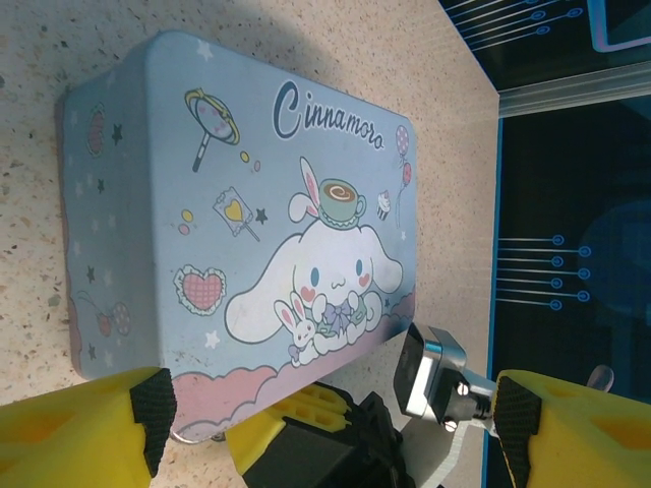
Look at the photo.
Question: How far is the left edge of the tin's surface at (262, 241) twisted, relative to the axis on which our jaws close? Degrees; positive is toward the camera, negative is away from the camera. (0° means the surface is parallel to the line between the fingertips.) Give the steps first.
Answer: Normal (right, down, forward): [0.78, 0.04, -0.62]
Line between the fingertips: [1.00, 0.00, -0.02]
Result: 52

